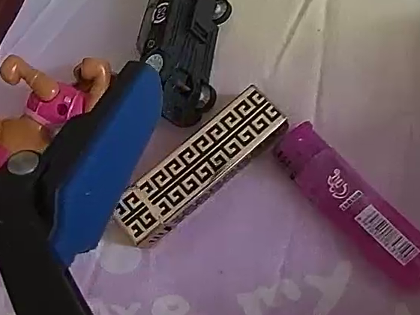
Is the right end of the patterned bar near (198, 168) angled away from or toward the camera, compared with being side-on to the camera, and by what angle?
2 degrees toward.

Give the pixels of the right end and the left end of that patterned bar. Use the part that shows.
(272, 102) and (124, 231)

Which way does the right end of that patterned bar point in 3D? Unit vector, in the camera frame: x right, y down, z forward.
(0.74, -0.67, 0.01)

